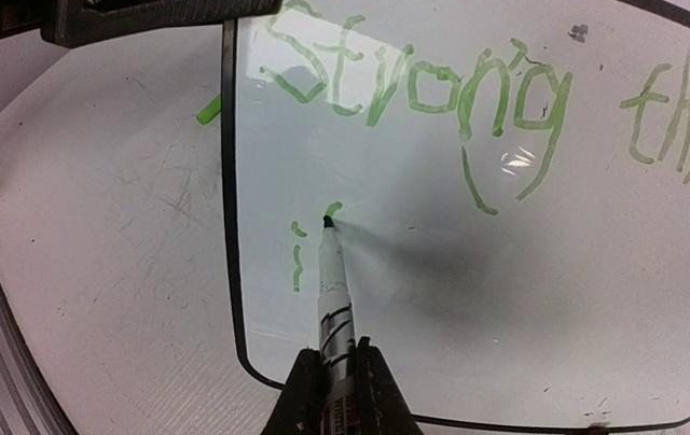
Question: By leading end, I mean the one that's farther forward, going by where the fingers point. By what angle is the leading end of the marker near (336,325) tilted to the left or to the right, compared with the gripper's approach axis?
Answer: 3 degrees to the left

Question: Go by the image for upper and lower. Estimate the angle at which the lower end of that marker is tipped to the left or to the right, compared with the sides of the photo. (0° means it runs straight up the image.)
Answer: 5 degrees to the right

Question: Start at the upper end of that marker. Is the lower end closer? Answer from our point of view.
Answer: yes

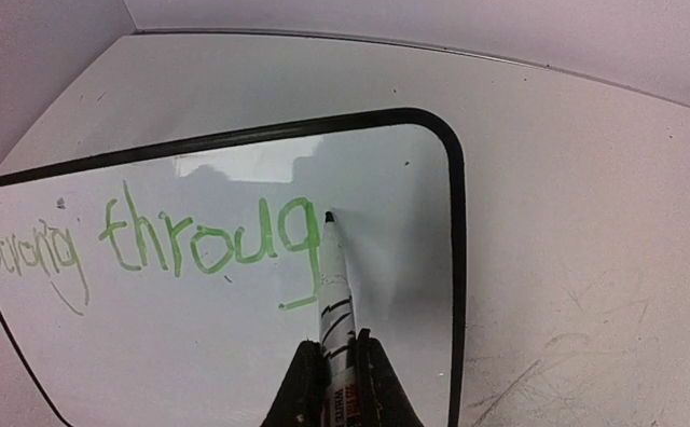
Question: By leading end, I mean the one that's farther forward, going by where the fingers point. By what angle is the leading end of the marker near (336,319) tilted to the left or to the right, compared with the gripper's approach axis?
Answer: 3 degrees to the left

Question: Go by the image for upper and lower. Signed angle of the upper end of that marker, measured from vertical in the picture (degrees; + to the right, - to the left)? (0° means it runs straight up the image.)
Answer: -5

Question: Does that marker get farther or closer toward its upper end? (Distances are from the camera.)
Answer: farther

